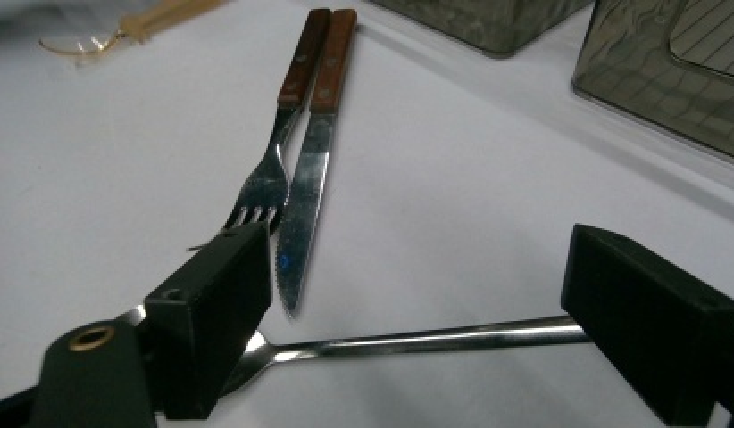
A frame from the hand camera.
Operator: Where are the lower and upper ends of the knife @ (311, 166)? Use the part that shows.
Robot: (280, 315) and (346, 7)
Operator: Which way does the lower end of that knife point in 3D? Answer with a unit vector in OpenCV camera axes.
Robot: x=-0.09, y=0.83, z=-0.55
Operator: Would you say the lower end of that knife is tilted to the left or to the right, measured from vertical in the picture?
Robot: left
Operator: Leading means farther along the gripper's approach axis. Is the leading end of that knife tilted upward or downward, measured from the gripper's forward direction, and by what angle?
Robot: 39 deg up
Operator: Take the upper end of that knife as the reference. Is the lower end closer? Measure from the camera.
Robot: yes
